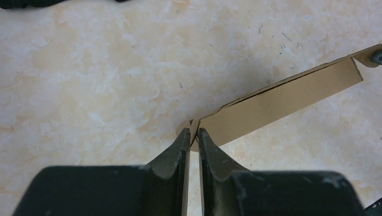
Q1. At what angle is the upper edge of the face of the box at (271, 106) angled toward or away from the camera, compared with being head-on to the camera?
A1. away from the camera by 2 degrees

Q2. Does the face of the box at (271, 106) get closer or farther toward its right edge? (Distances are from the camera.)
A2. farther

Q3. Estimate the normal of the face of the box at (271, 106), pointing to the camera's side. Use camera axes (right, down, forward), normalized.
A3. [0.25, -0.02, -0.97]

